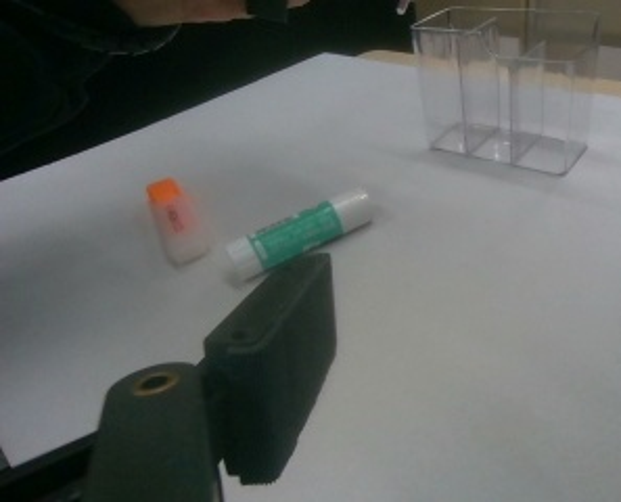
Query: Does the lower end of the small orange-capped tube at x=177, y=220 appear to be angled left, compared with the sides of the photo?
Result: No
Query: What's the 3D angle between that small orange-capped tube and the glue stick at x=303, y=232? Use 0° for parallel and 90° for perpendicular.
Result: 89°
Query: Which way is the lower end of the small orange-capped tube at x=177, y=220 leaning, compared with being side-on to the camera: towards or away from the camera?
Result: Towards
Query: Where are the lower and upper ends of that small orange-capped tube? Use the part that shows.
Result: x=193, y=260 and x=160, y=179
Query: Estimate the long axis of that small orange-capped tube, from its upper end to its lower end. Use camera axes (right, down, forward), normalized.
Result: [0.38, 0.55, -0.75]
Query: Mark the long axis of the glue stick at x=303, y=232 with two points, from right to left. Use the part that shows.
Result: x=370, y=202 and x=231, y=265
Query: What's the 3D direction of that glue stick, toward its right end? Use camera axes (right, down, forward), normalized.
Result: [0.88, -0.44, 0.16]
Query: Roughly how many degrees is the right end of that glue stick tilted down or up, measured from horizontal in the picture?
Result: 25° up
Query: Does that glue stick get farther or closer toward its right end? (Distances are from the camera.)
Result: Farther
